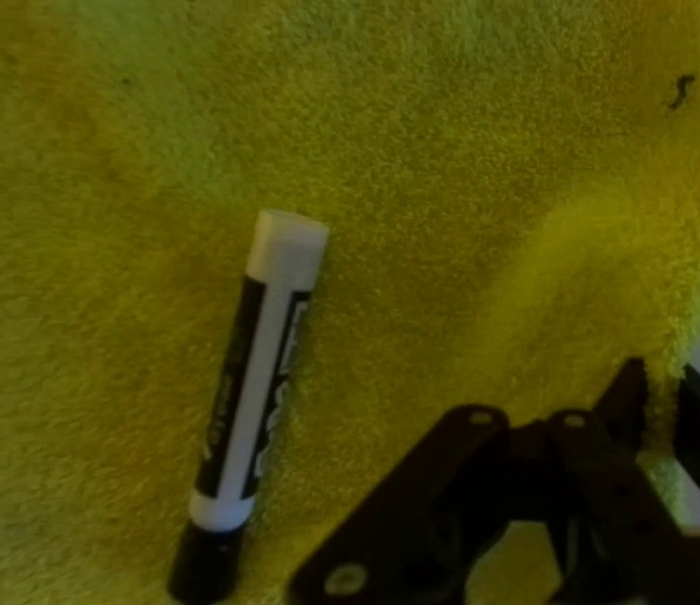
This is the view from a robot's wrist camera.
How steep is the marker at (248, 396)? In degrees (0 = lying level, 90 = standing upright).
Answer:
3°
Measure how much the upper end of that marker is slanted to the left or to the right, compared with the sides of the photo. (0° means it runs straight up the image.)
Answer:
15° right
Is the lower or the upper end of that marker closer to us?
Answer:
Upper
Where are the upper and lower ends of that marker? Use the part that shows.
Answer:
(297, 214) and (192, 604)
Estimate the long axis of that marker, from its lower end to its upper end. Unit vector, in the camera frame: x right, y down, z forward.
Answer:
[0.26, -0.94, -0.20]
